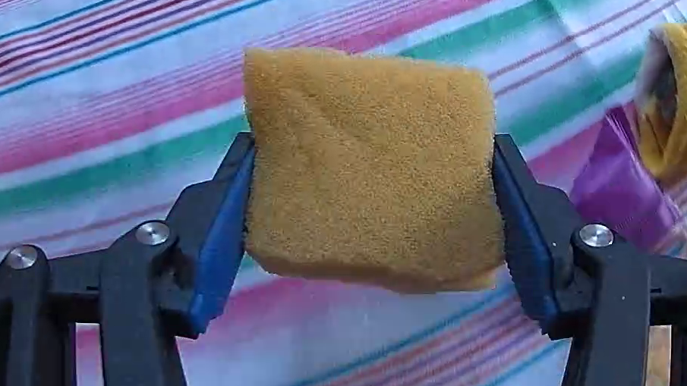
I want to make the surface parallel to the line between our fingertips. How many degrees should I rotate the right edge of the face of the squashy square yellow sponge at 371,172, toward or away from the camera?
0 degrees

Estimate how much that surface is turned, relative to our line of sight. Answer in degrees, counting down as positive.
-14

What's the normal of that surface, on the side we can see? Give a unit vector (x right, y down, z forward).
x=-0.04, y=-0.20, z=-0.98

